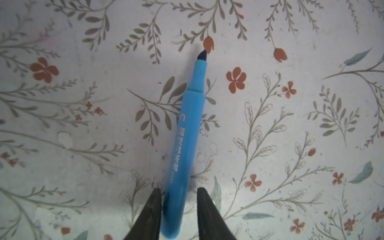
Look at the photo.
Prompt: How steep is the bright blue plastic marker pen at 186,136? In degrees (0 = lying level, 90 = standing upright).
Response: 6 degrees

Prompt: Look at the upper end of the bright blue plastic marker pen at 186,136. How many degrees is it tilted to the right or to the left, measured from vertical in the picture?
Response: right by 11 degrees

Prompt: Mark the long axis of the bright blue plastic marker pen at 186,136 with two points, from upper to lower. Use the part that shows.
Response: 203,49 and 167,237

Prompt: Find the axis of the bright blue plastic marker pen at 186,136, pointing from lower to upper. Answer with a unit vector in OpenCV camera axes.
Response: [0.20, -0.98, 0.03]

